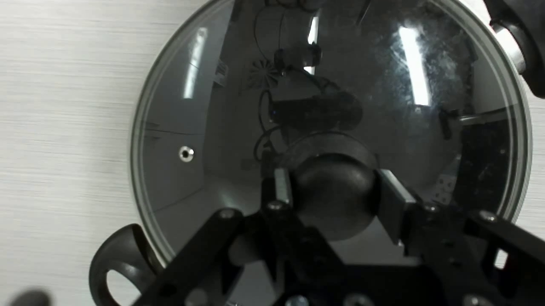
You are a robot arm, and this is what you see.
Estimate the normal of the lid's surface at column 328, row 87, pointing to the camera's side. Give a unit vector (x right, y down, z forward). [-0.06, 0.19, -0.98]
